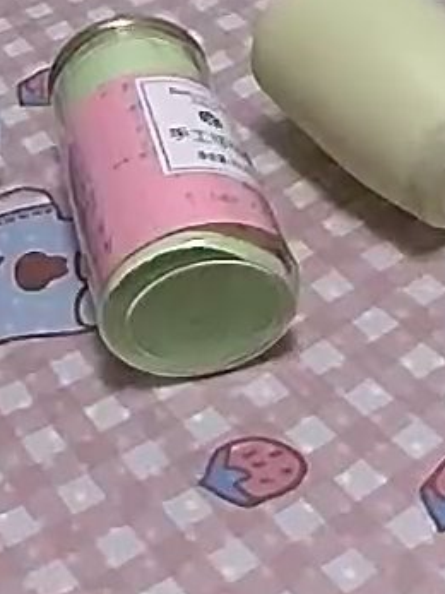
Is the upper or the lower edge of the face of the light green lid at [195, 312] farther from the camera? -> the lower edge
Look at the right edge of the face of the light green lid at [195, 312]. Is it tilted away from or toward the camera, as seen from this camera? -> away from the camera
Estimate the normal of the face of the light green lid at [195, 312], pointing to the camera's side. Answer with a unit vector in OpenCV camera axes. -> (0.25, 0.69, -0.68)
